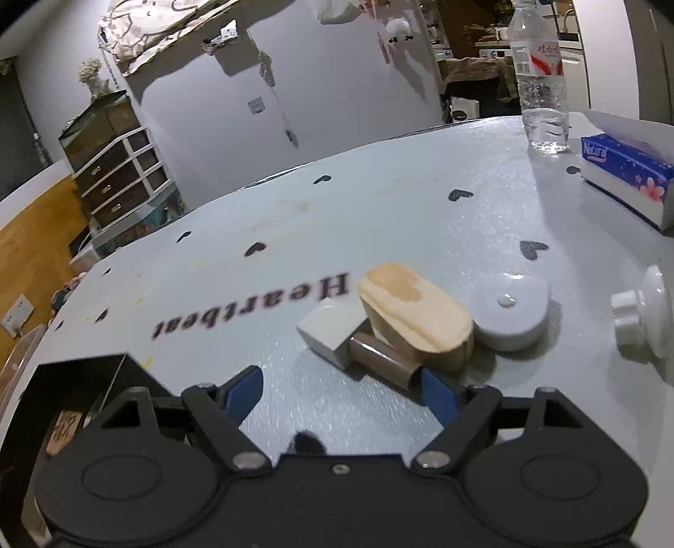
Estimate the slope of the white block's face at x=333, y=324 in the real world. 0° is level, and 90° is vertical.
6 degrees.
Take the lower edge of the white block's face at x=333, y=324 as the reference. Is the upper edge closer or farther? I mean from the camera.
Farther.
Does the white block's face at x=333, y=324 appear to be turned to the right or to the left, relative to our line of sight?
Left.
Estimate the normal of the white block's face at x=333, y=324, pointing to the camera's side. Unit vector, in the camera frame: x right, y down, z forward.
[-0.29, -0.81, -0.52]
